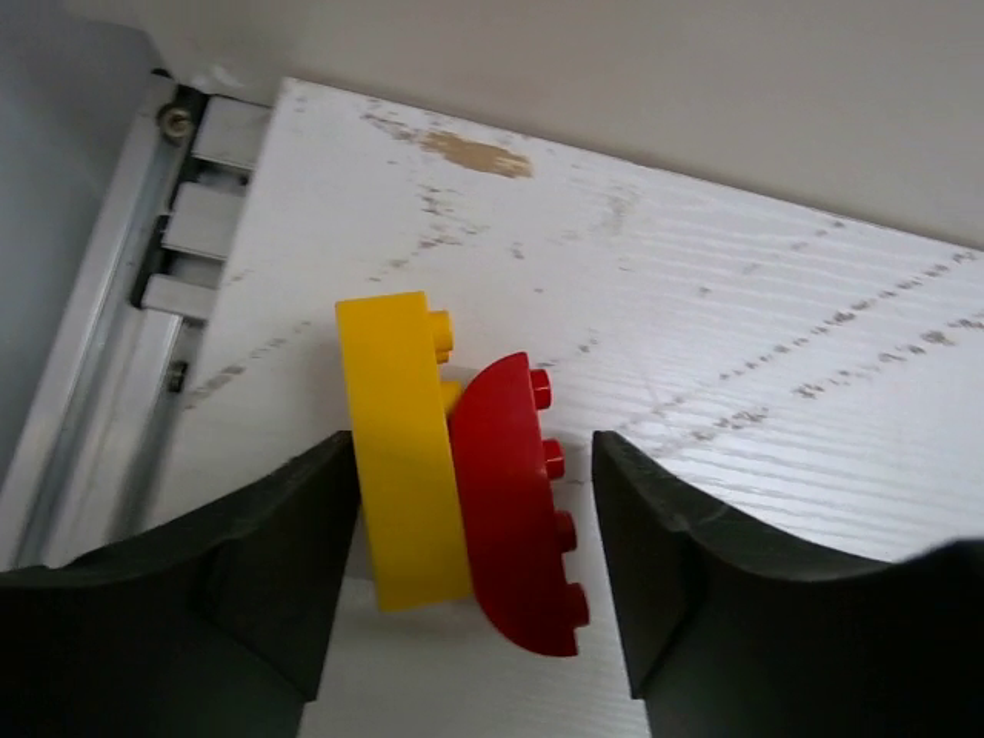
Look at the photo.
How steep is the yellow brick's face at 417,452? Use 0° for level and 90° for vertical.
4 degrees.

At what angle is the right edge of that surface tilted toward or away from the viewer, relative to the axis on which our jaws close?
4 degrees away.

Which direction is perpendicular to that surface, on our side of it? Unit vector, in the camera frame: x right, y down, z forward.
(0.06, -0.22, -0.97)

